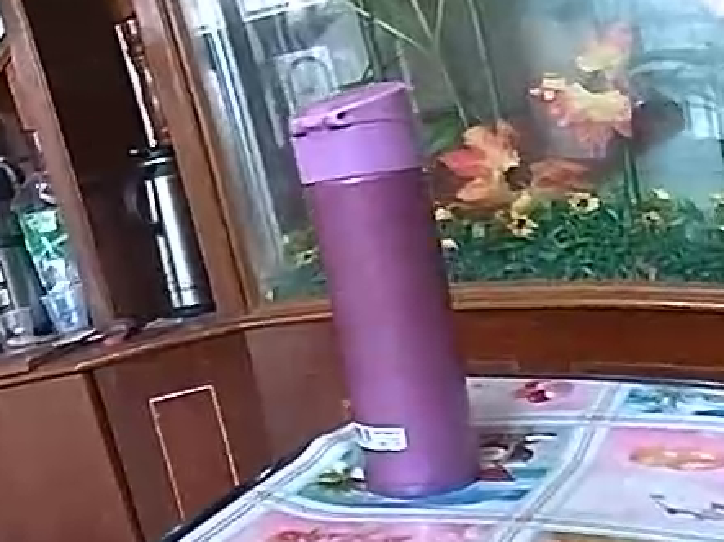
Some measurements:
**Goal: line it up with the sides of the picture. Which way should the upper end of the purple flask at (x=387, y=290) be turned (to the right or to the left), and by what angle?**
turn it 10° right

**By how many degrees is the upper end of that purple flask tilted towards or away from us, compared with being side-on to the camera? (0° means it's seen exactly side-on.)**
7° towards

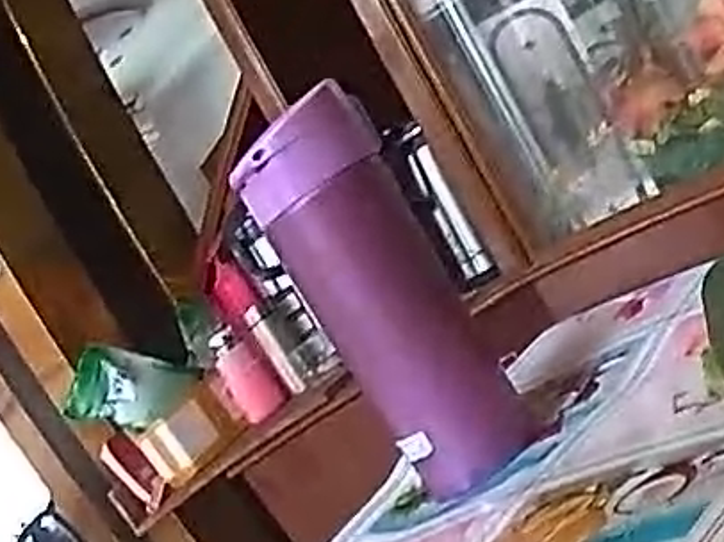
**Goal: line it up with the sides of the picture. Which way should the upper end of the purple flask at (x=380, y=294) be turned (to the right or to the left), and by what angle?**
turn it 30° right

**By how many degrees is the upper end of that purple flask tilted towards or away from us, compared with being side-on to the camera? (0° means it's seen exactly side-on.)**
2° towards

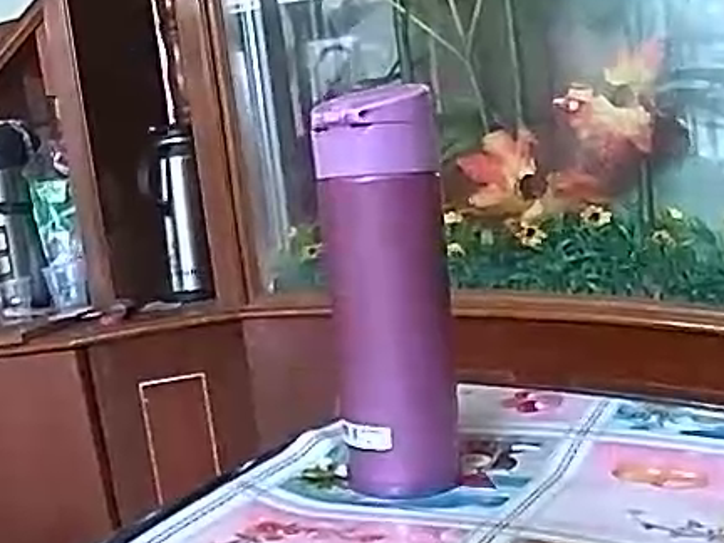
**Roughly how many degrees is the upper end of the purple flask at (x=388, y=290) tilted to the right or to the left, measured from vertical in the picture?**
6° left

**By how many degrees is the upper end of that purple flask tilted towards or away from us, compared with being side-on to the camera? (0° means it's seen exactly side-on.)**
7° towards

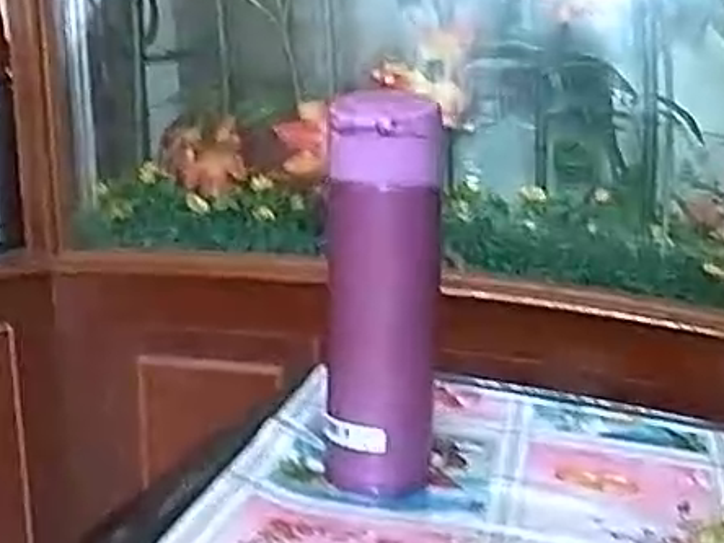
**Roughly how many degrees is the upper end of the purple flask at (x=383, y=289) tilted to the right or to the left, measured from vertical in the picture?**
1° right

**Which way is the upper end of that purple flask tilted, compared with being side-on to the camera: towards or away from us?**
towards

